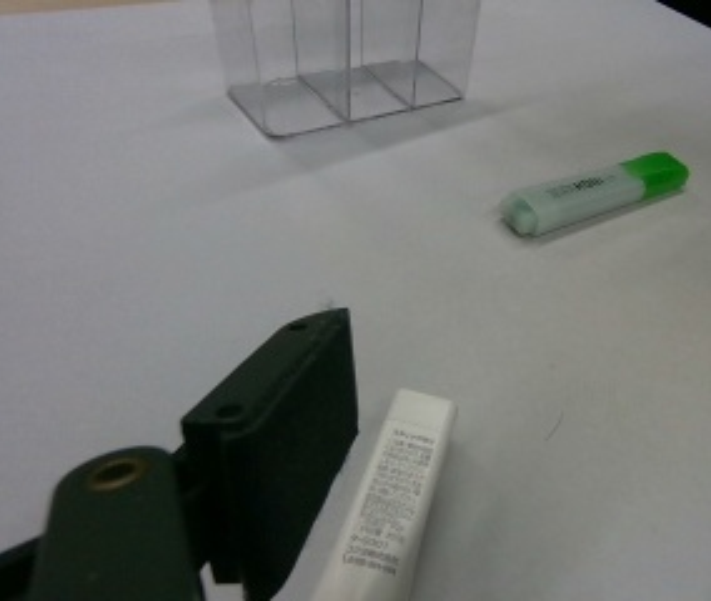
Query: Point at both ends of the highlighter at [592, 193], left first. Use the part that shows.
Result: [503, 218] and [686, 166]
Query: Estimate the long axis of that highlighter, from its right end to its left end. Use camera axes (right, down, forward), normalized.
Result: (-0.90, 0.31, -0.30)
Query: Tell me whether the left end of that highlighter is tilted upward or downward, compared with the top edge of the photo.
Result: Downward.
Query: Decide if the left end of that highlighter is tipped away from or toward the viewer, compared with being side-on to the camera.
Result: Toward the viewer.
